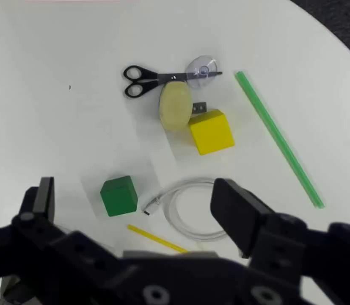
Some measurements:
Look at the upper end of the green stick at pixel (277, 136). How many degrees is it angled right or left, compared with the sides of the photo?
32° left
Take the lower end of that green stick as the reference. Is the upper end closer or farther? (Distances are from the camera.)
closer
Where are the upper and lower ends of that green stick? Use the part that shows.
(237, 72) and (321, 208)
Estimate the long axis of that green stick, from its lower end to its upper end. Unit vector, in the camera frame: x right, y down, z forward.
x=-0.51, y=-0.81, z=-0.29
